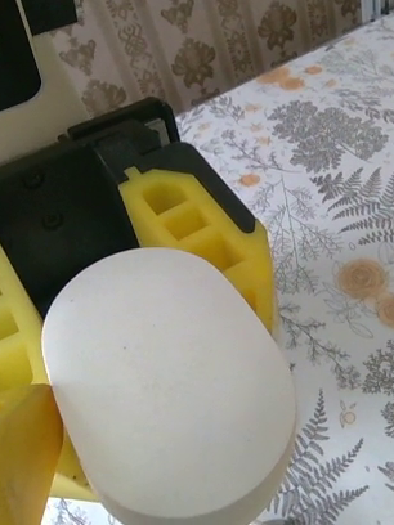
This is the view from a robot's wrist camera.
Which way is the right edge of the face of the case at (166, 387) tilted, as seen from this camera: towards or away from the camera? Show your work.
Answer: Normal (right, down, forward): [-0.10, -0.64, -0.76]
Result: towards
